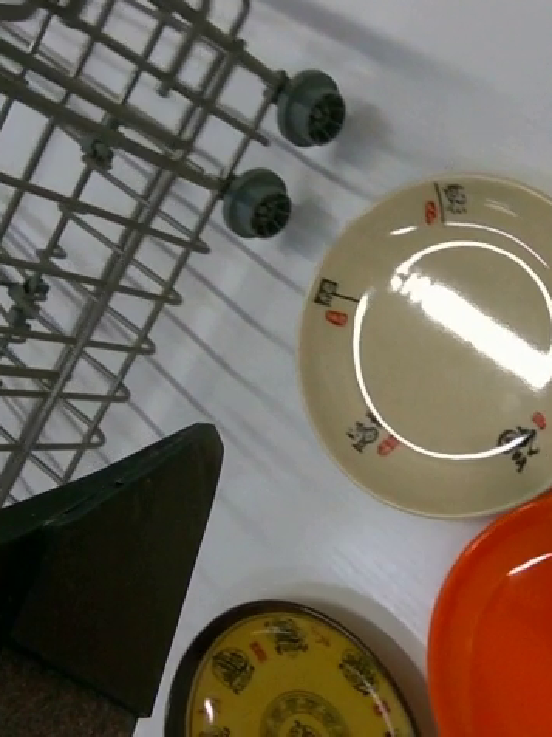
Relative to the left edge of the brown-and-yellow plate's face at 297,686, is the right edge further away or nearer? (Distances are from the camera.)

nearer

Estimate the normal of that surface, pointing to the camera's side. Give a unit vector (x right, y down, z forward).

(-0.59, -0.05, -0.80)

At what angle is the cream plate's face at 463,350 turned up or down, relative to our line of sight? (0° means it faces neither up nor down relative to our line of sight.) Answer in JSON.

{"direction": "up", "degrees": 5}

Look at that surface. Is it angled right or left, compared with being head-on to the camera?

left

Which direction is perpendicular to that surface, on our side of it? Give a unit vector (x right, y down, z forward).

(-0.59, -0.05, -0.81)

